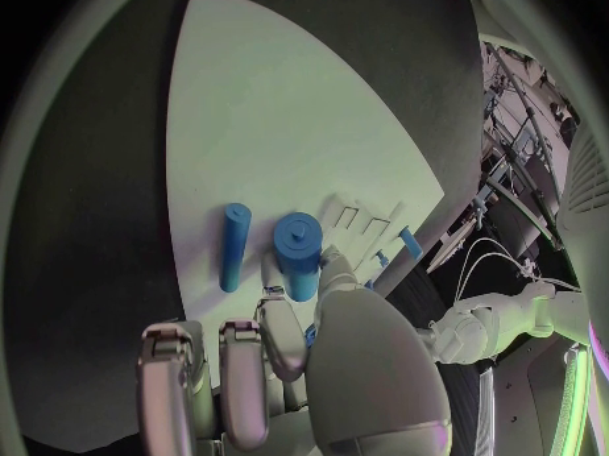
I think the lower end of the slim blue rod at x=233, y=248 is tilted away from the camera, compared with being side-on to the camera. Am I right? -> yes
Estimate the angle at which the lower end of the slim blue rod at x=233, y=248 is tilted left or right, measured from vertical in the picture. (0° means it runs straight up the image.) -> 8 degrees left
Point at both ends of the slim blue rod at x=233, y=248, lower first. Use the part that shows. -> x=228, y=293 and x=240, y=203
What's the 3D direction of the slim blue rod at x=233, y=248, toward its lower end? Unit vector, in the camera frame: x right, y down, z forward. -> (-0.40, 0.78, 0.48)
